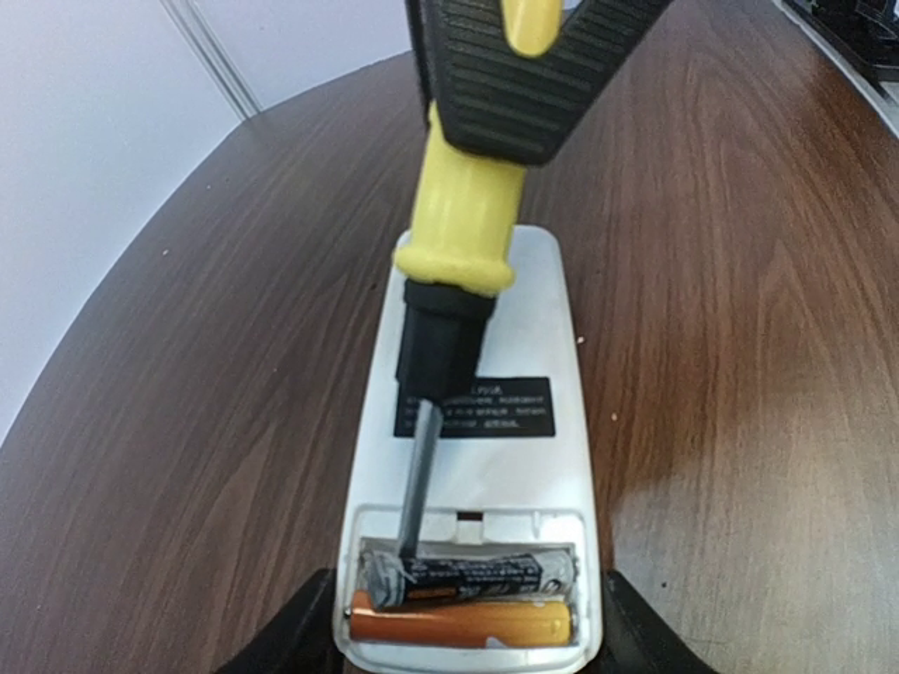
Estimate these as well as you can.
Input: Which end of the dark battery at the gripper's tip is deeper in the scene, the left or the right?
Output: The right end
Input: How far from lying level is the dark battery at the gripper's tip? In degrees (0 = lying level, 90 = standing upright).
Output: 27 deg
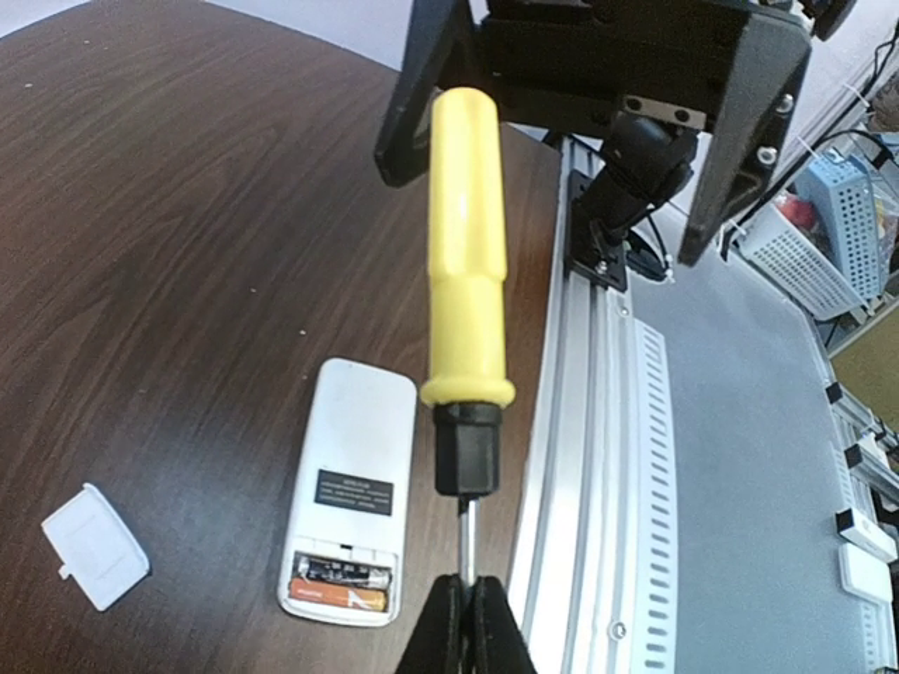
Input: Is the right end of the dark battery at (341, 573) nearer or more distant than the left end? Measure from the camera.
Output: More distant
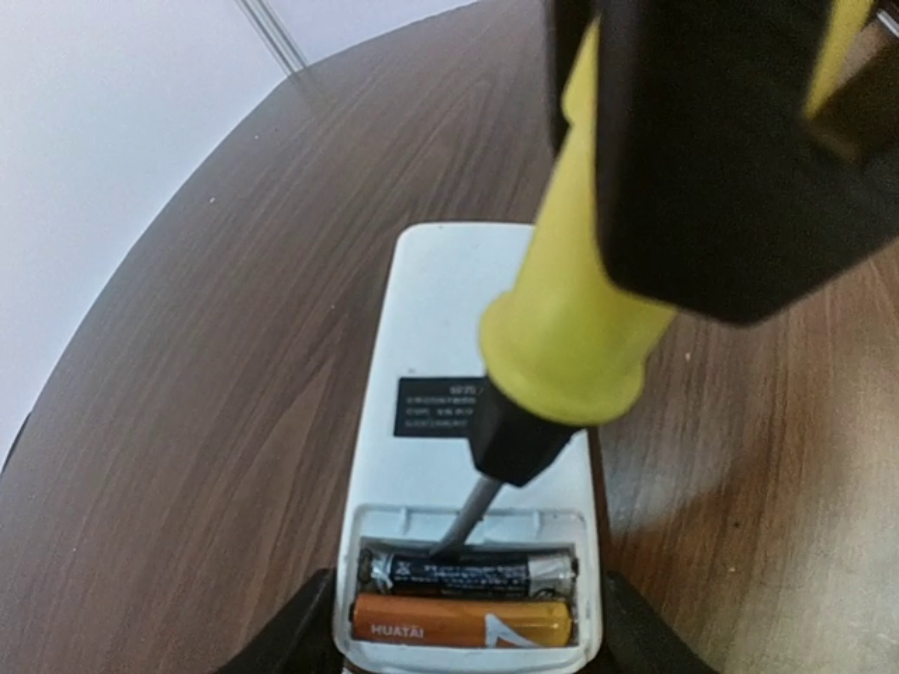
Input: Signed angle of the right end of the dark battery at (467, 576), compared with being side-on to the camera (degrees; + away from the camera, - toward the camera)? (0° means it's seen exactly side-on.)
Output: -1
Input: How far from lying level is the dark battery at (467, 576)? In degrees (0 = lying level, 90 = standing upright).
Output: 22 deg
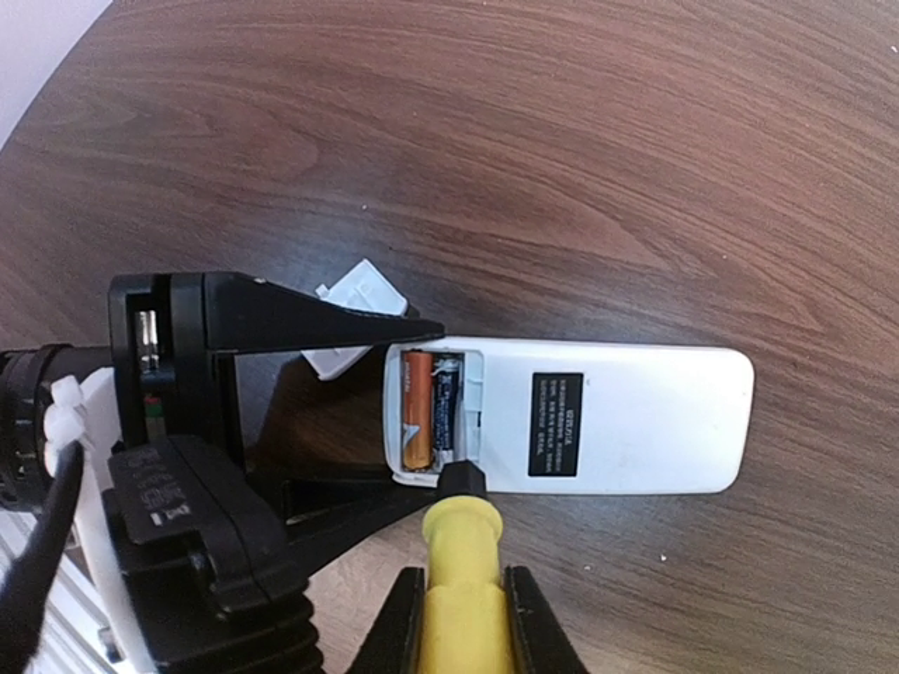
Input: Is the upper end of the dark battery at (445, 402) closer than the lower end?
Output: Yes
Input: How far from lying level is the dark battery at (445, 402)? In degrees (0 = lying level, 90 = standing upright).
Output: 19 deg
